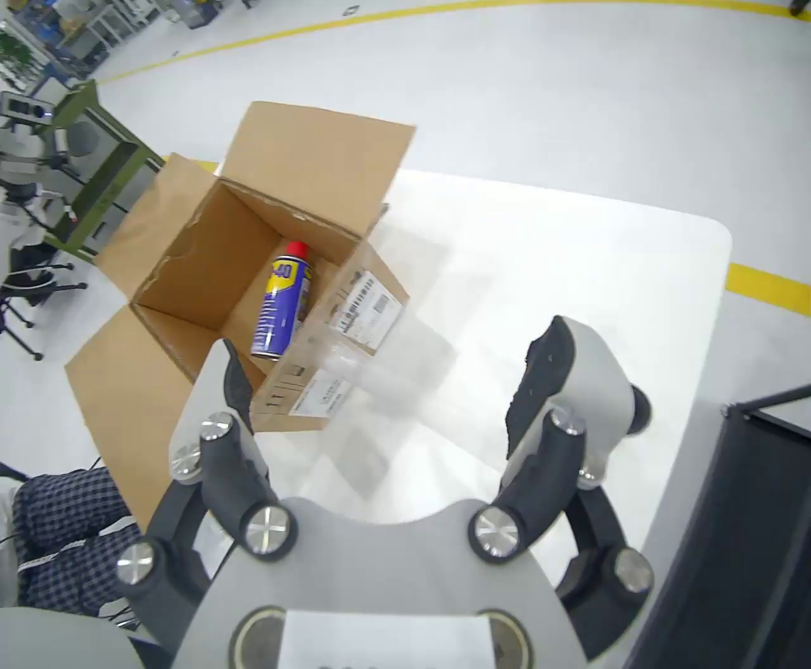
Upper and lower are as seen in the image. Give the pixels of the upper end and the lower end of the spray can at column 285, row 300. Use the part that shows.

column 300, row 241 and column 270, row 359

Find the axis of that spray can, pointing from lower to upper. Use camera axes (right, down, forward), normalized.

x=0.13, y=-0.96, z=0.25

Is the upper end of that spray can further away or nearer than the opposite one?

further away

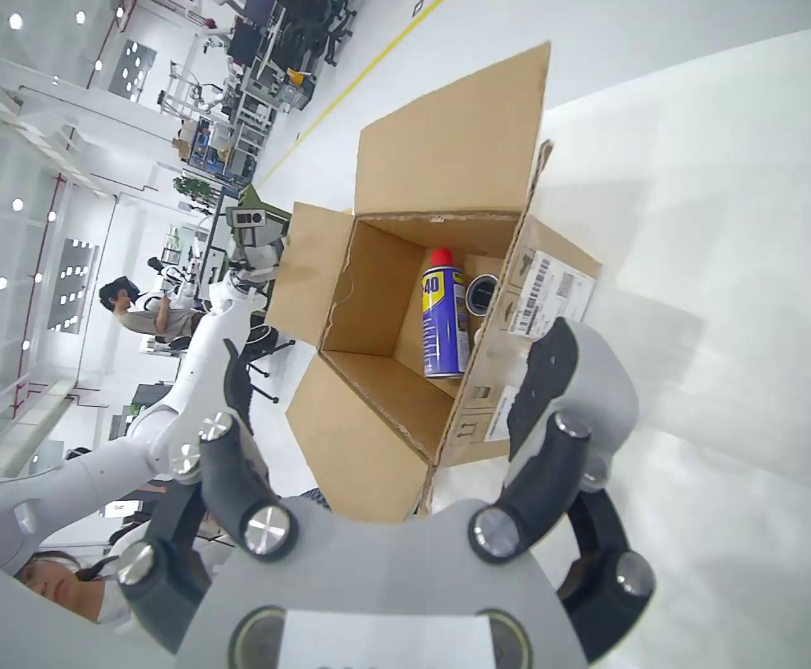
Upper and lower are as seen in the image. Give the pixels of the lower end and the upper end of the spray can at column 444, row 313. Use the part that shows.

column 450, row 377 and column 437, row 248

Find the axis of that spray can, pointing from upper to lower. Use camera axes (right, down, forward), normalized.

x=0.07, y=0.98, z=-0.19

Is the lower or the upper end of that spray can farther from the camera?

the upper end

